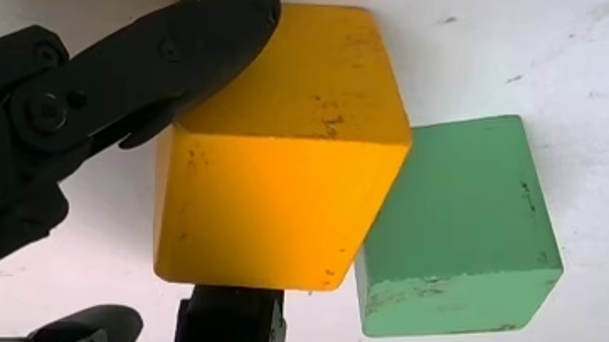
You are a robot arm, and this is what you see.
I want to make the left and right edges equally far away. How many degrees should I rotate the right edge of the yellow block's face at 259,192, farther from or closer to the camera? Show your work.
Normal (right, down, forward): x=0.12, y=0.68, z=-0.72
Result: Turn it closer to the camera by 6°
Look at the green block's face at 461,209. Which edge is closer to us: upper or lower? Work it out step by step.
Normal (right, down, forward): x=-0.05, y=-0.53, z=-0.84
Result: Lower
